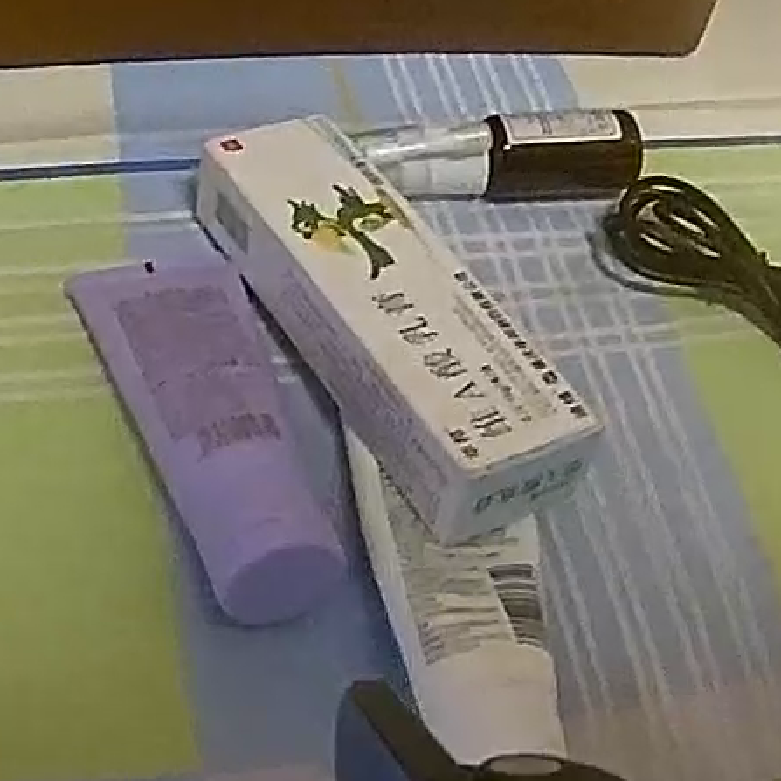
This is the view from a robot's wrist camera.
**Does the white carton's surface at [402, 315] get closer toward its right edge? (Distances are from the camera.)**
no

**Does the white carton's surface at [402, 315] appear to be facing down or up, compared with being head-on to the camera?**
up

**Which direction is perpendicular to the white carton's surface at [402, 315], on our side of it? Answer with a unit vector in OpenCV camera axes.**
(0.17, -0.69, -0.71)

